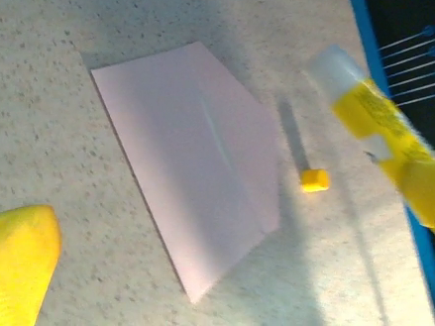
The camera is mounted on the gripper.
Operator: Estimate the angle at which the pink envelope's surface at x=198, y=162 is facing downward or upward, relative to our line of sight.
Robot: 10 degrees up
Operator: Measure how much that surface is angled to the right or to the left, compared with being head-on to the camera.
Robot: 36 degrees right
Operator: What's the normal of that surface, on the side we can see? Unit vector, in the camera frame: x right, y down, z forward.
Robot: (0.61, -0.14, -0.78)
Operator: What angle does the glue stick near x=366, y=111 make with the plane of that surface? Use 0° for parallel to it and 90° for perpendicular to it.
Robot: 18 degrees
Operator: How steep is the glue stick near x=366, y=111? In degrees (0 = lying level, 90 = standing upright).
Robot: 18 degrees
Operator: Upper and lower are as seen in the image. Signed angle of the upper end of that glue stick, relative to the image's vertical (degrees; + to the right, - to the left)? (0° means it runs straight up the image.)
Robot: -39
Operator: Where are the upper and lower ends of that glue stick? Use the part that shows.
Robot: x=320, y=53 and x=416, y=174
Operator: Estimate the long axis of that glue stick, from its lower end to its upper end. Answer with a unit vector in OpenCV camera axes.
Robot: (-0.56, -0.82, 0.10)
